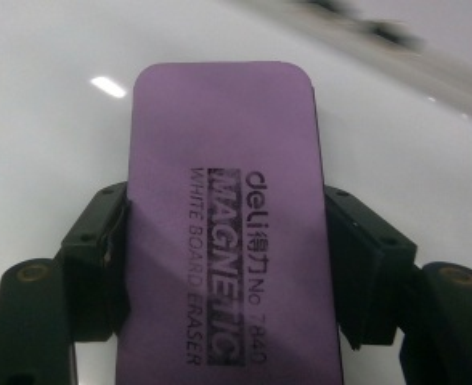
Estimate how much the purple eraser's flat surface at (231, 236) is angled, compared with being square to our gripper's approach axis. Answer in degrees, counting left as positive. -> 5
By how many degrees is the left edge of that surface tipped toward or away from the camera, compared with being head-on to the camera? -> 4° toward the camera.
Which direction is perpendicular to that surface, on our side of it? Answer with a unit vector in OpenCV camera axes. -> x=0.07, y=-0.26, z=-0.96
